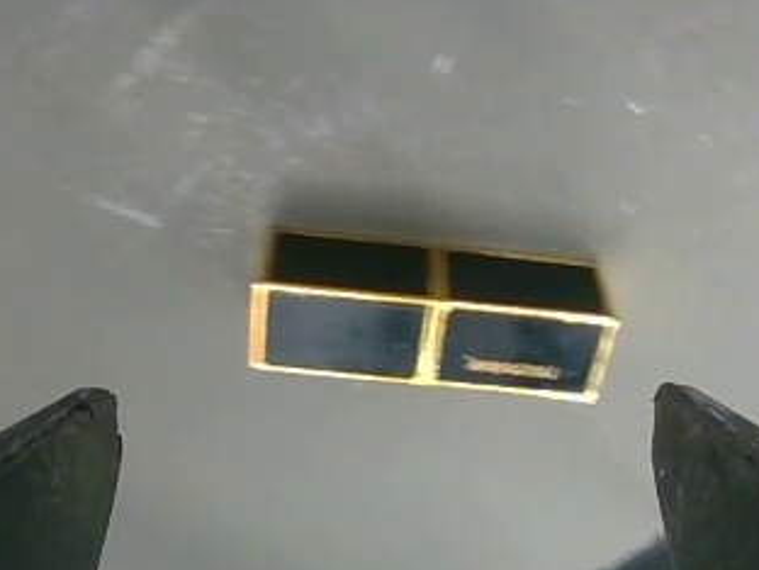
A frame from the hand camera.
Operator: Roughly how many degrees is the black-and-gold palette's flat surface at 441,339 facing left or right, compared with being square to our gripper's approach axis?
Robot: 0°
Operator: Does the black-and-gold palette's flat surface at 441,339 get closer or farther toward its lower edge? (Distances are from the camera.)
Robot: farther
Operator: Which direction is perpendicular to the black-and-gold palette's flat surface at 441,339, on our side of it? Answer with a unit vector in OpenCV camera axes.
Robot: [-0.01, 0.55, -0.84]
